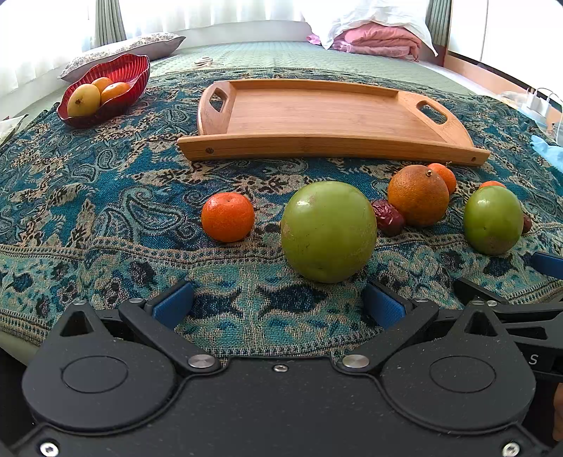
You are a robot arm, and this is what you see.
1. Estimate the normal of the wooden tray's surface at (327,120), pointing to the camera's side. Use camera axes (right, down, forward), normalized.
x=0.03, y=-0.72, z=-0.69
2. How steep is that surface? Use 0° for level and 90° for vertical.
1°
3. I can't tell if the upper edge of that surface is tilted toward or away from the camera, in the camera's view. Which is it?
Away
